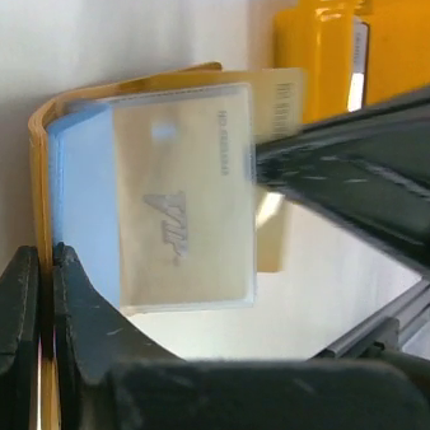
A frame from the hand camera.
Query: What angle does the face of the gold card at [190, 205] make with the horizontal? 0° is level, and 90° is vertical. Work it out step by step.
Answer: Normal (right, down, forward): (0.24, 0.19, -0.95)
Up: (0.87, 0.14, -0.48)
Result: 46 degrees
